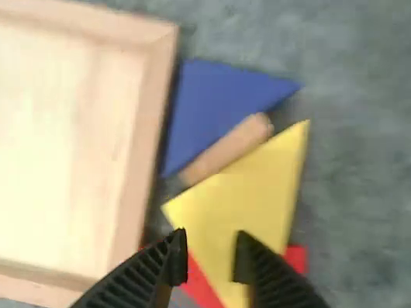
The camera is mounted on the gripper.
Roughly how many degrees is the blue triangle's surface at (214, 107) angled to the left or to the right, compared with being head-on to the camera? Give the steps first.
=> Normal (right, down, forward): x=-0.03, y=-0.03, z=-1.00
Result: 0 degrees
